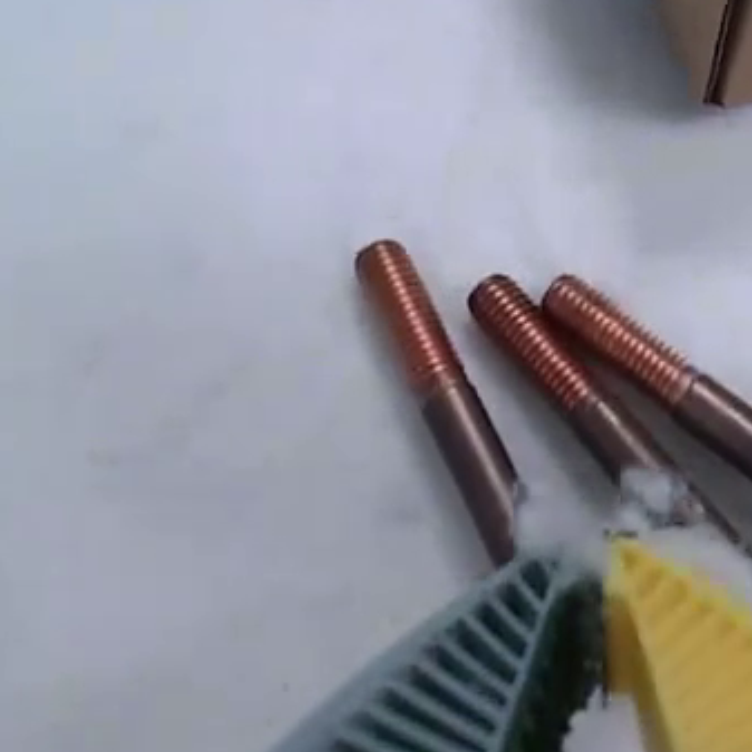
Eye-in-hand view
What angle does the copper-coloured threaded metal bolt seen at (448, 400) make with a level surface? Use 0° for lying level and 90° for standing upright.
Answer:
1°.
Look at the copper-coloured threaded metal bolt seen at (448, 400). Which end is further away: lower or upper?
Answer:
Upper.
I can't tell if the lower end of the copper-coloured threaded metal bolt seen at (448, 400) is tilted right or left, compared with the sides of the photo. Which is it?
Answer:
Right.
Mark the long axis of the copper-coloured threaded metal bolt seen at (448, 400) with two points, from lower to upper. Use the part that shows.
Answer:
(517, 556) and (377, 242)
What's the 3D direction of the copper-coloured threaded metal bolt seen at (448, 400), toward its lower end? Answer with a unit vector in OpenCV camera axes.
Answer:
x=0.36, y=0.87, z=-0.34
